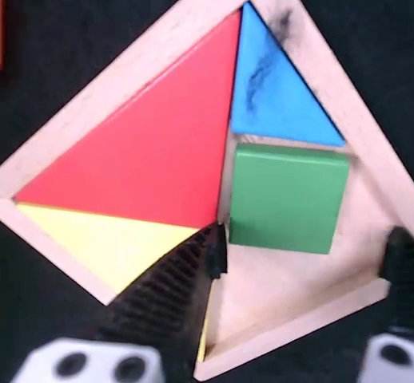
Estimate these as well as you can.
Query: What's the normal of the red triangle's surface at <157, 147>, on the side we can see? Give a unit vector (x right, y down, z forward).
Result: [-0.13, 0.48, -0.87]
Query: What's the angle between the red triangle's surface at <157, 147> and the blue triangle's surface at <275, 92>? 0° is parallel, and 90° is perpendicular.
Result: 4°
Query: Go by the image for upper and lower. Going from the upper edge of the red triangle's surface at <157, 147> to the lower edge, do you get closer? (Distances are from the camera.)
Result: nope
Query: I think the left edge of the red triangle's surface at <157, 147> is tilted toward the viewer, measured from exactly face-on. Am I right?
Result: nope
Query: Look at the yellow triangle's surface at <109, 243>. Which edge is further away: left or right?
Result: left
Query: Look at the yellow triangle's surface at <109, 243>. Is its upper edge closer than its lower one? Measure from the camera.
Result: yep
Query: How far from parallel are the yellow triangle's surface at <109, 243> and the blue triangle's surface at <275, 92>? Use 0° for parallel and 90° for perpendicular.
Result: 3°
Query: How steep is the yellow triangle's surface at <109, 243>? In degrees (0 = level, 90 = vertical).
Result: 1°
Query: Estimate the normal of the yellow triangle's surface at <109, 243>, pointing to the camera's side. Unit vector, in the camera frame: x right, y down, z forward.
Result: [-0.13, 0.47, -0.87]
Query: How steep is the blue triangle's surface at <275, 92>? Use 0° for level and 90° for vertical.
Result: 3°
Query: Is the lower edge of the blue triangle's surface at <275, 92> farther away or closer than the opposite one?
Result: farther away
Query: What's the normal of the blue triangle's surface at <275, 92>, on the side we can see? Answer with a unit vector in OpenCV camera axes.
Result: [-0.15, 0.42, -0.89]
